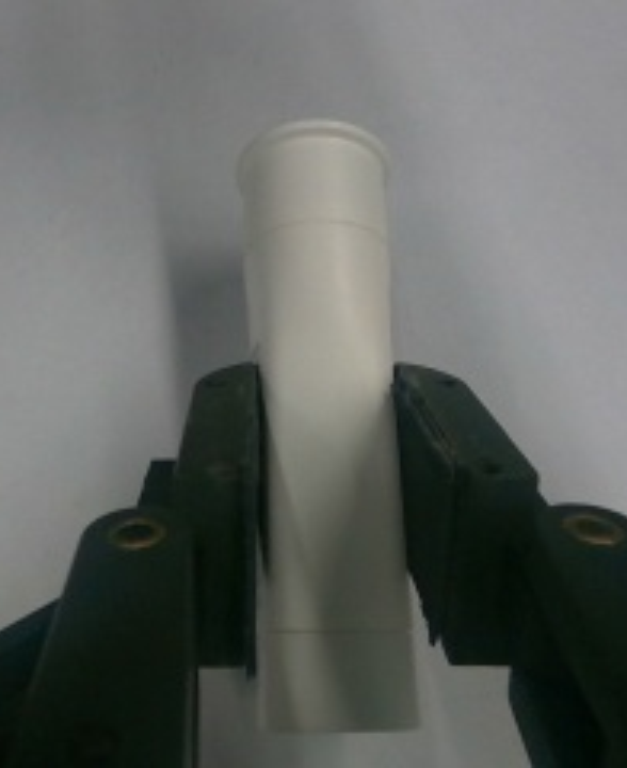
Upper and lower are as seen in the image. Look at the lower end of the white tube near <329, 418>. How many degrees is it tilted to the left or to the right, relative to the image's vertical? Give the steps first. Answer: Ends: lower <349, 728>; upper <310, 121>
Result: 4 degrees right
